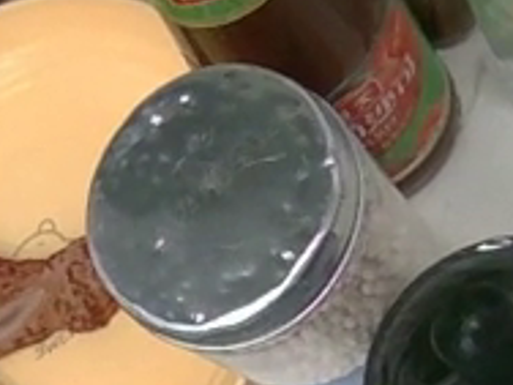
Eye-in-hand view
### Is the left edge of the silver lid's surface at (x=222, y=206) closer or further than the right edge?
further

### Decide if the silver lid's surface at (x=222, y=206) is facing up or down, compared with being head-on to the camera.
up

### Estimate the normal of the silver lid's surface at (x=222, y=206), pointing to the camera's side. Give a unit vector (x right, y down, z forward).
x=-0.37, y=-0.27, z=-0.89

